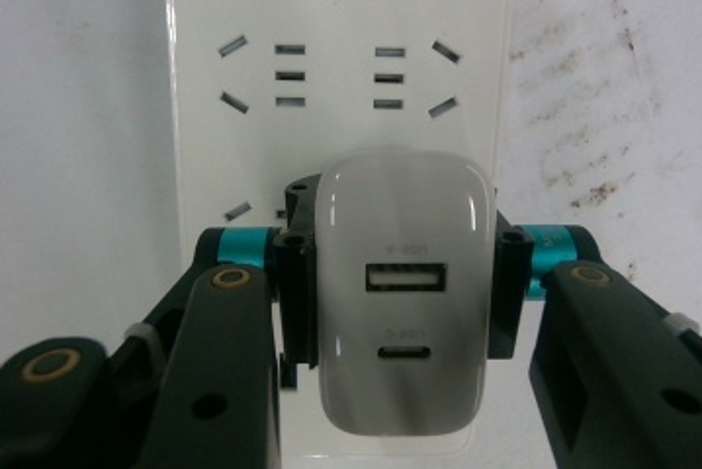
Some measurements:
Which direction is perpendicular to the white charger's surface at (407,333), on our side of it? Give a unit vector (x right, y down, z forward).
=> [-0.03, 0.27, -0.96]
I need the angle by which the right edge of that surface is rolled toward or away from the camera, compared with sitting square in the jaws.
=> 2 degrees toward.
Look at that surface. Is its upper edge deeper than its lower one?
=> No.
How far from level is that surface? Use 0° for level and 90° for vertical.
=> 4 degrees.
